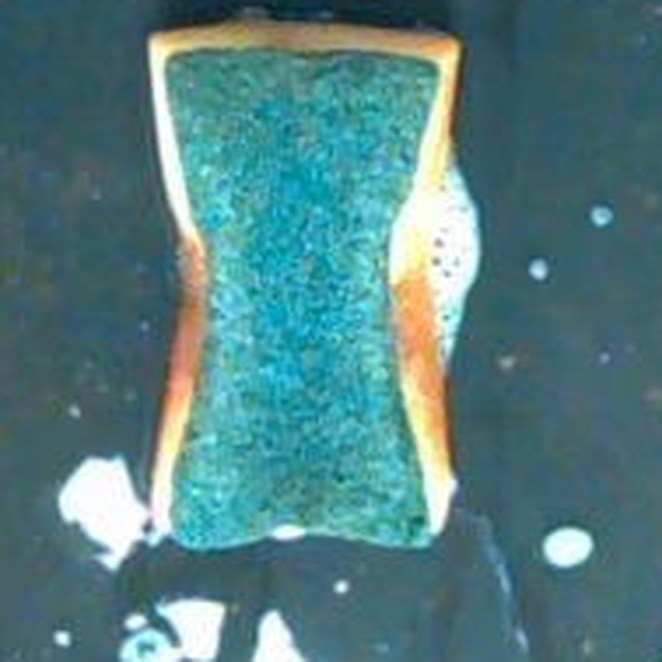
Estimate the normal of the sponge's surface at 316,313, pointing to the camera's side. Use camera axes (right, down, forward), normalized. (0.03, 0.26, -0.96)
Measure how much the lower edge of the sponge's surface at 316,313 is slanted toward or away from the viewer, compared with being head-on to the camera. 14° away from the viewer
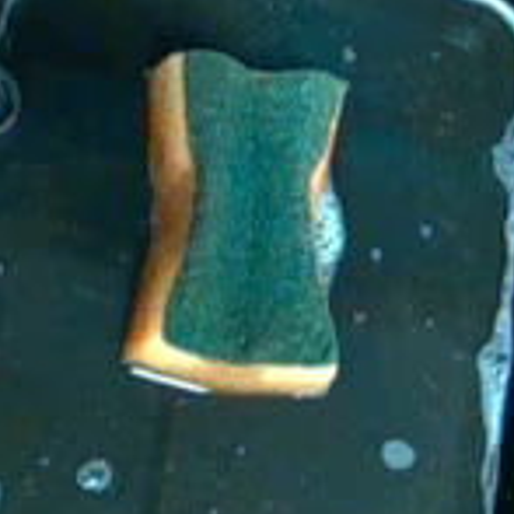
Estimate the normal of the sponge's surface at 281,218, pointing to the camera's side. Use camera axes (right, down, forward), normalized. (0.27, -0.29, -0.92)
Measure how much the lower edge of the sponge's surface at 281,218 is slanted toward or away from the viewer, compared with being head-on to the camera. 20° toward the viewer
